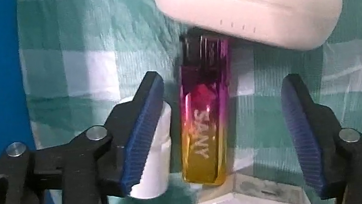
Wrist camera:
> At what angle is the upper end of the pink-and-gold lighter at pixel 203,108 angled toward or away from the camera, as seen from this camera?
23 degrees toward
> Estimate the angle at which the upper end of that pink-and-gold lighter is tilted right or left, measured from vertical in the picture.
0 degrees
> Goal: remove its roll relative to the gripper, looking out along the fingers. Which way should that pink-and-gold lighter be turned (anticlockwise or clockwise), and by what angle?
turn it 1 degree anticlockwise
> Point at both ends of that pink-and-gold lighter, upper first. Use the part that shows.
204,29 and 203,186
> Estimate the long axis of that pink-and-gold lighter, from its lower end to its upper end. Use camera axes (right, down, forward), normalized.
[0.00, -0.94, -0.34]
